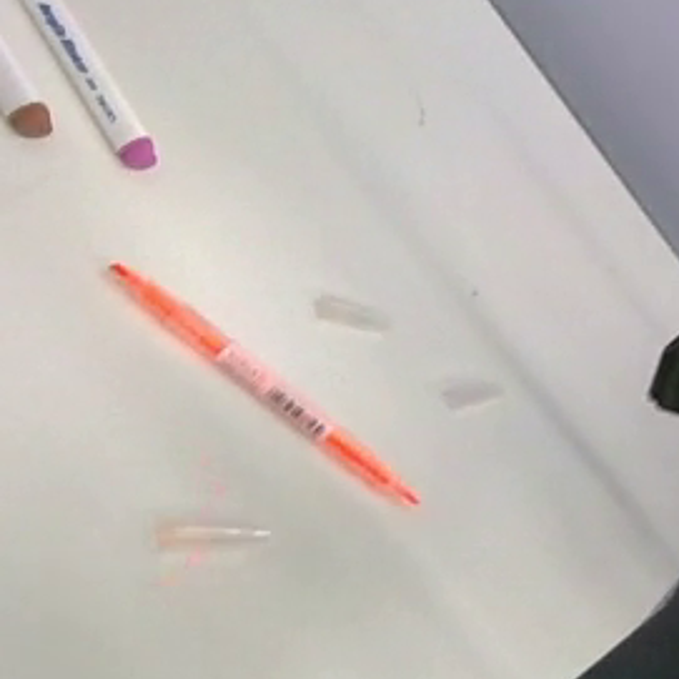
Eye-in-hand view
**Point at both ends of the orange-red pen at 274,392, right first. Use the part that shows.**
415,503 and 112,266

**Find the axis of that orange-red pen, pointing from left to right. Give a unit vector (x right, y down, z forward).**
(0.74, 0.67, 0.04)

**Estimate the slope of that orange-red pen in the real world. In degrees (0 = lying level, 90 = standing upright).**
0 degrees.

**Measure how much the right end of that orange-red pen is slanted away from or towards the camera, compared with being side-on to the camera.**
2 degrees away.

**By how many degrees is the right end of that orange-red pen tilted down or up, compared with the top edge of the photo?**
38 degrees down.

